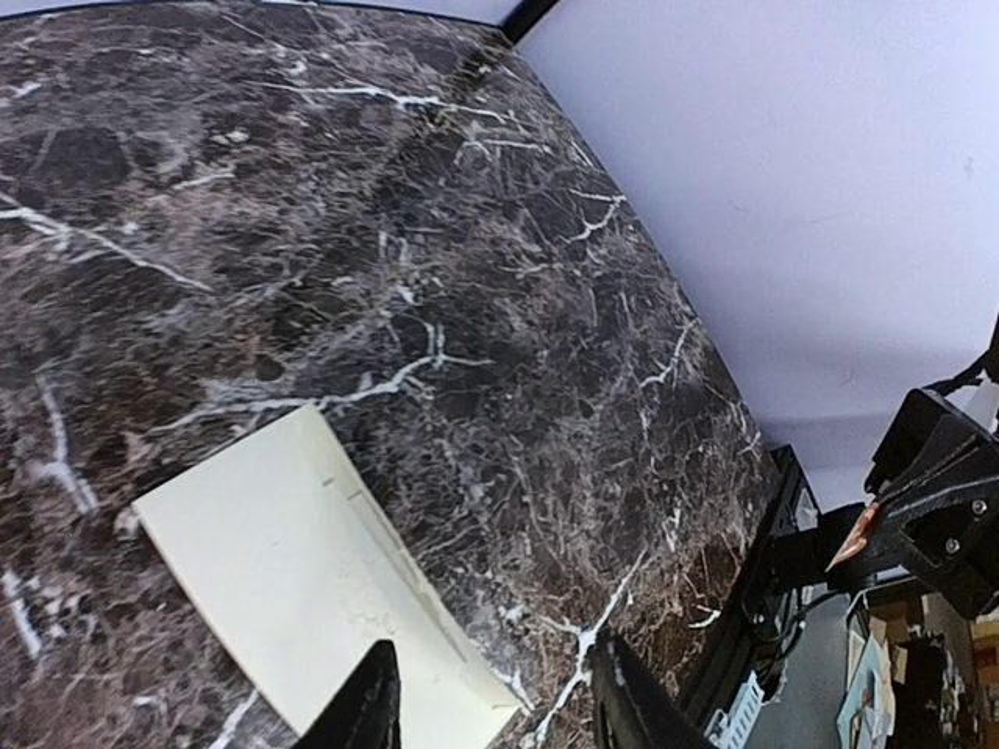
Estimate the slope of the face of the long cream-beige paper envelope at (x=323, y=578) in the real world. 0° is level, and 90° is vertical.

1 degree

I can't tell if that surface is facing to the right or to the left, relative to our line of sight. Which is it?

right

